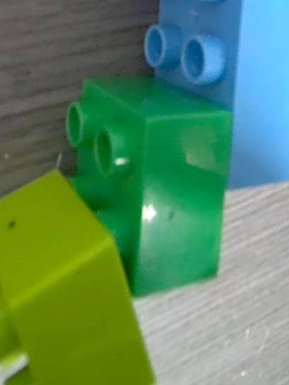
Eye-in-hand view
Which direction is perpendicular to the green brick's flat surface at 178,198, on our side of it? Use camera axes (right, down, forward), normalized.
[0.39, 0.42, -0.82]
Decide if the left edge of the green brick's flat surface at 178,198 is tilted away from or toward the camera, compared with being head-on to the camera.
toward the camera
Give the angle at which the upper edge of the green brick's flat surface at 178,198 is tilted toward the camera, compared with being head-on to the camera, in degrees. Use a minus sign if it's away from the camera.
28
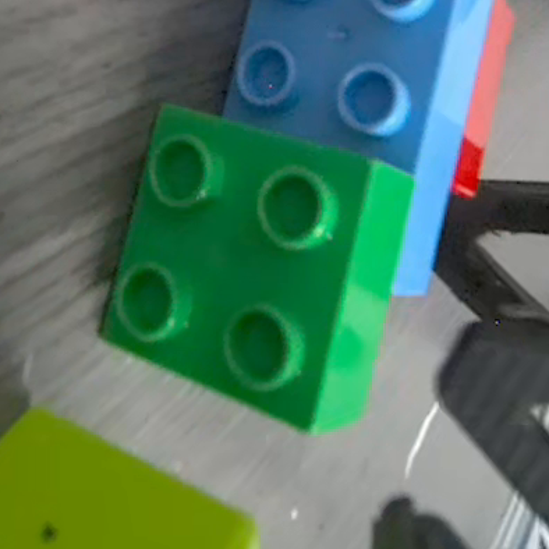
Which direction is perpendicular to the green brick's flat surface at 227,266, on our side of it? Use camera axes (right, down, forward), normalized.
[-0.38, 0.07, -0.92]
